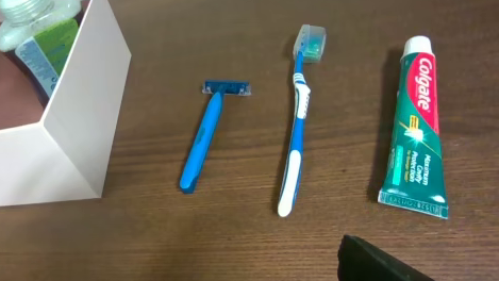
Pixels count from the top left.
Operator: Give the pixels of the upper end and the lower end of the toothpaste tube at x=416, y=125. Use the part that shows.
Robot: x=418, y=36 and x=413, y=214
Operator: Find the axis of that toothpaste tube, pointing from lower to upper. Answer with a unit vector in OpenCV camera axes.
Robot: [0.23, -0.83, 0.50]
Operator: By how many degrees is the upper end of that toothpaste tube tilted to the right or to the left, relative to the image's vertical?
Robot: To the right by 1 deg.
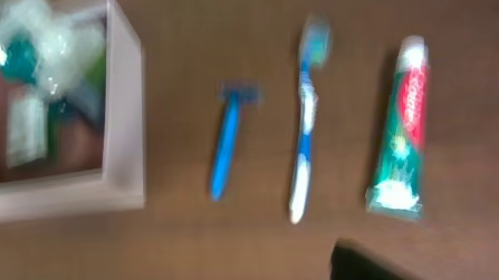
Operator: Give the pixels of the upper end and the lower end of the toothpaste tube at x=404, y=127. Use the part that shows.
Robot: x=417, y=36 and x=392, y=215
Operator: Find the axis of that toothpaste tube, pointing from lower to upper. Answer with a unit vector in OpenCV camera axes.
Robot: [0.21, -0.94, 0.26]
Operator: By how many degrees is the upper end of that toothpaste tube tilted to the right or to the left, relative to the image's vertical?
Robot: To the right by 8 deg.
